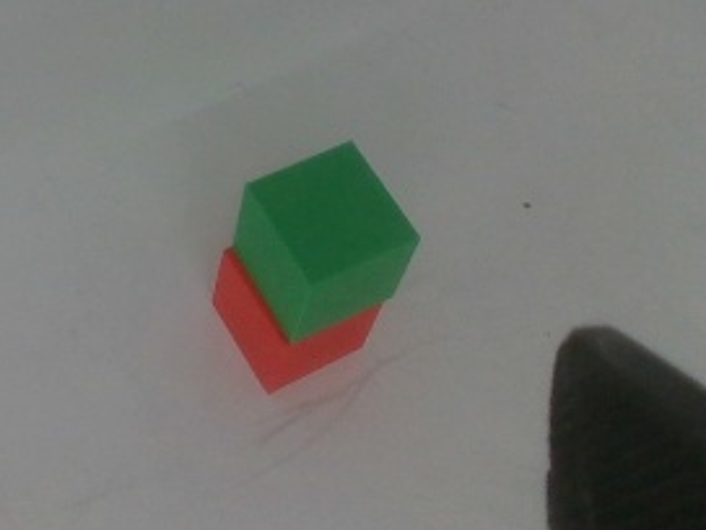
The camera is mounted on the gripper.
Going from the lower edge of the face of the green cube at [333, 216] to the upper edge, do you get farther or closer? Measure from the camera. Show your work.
Normal (right, down, forward): x=0.19, y=-0.36, z=-0.91
Result: Farther
